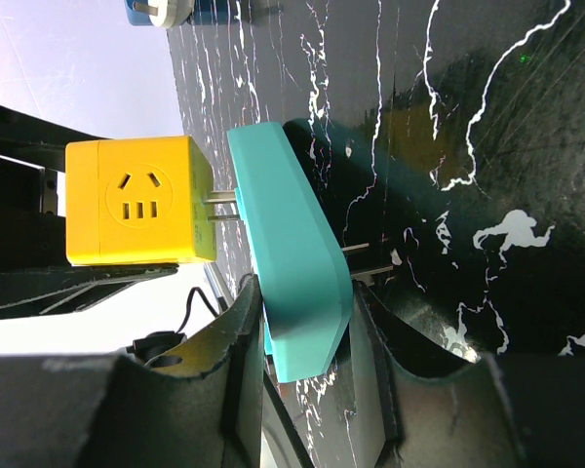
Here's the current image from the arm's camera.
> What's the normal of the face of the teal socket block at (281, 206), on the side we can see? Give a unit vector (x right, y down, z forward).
[-0.09, -0.75, -0.65]
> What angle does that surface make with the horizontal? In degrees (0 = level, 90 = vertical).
82°
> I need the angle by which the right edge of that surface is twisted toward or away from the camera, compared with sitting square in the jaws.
toward by 3°
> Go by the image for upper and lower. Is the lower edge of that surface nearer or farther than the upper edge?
nearer
